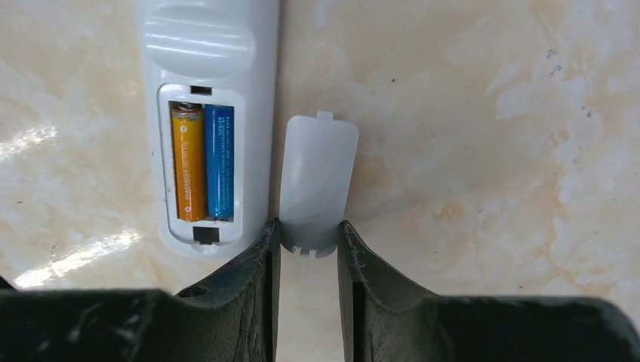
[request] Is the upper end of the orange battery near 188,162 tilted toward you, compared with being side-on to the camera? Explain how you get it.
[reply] Ends: upper 187,102; lower 191,221
Axis, lower to upper (right, down, forward): x=0.13, y=-0.91, z=-0.40
Result: yes
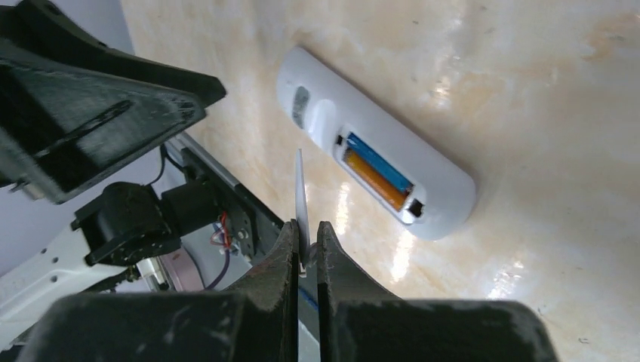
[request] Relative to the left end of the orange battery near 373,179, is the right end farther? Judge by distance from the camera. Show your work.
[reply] Ends: right 403,205; left 344,153
Axis, left to right (right, down, forward): x=0.62, y=0.63, z=-0.47
Result: no
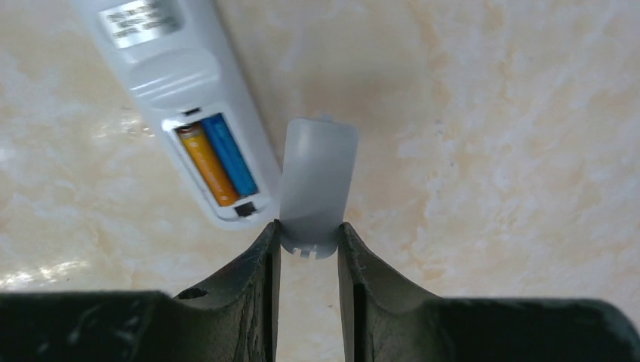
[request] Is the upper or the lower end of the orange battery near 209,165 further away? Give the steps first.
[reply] Ends: lower 231,204; upper 185,125
Axis, upper to lower (right, down, forward): x=0.23, y=0.74, z=0.63
Result: lower
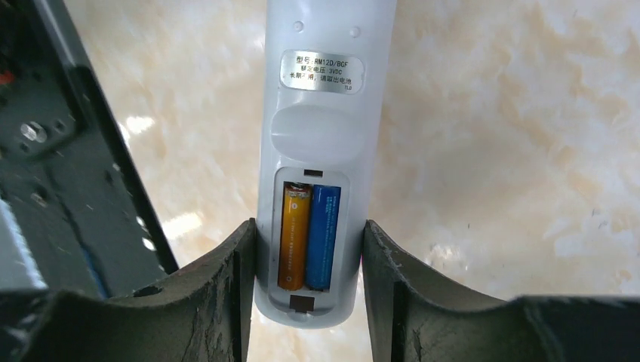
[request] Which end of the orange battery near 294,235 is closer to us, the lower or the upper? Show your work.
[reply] Ends: upper 297,183; lower 291,290
Axis, lower to upper (right, down, forward): x=0.07, y=-0.97, z=-0.23
Result: upper
